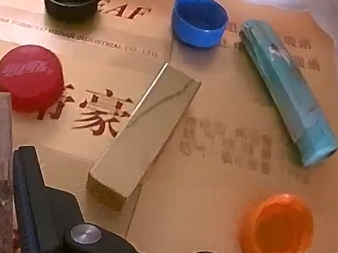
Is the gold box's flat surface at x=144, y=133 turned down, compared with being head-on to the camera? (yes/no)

No

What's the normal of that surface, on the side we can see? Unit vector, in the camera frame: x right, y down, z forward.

[0.19, -0.43, -0.88]

